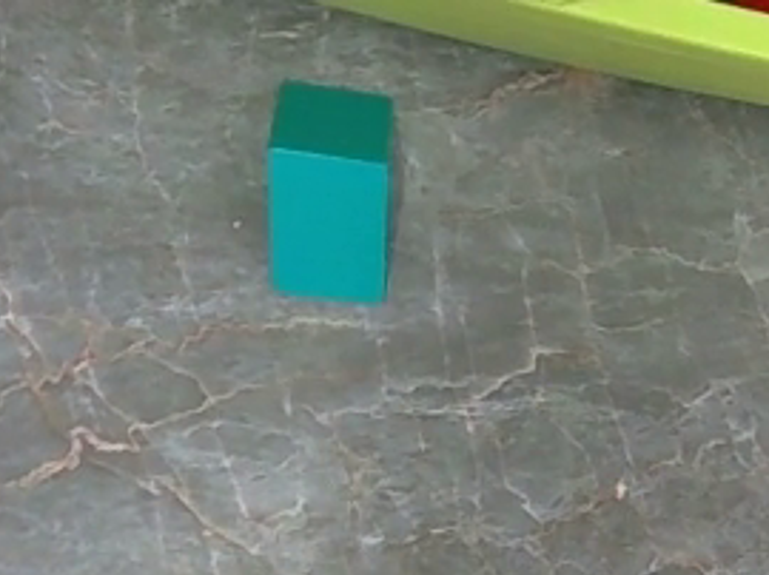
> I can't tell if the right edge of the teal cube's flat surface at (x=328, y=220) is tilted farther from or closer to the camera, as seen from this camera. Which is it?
closer to the camera
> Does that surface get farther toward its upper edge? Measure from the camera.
no
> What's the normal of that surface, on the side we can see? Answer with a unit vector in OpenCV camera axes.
[-0.10, 0.49, -0.87]
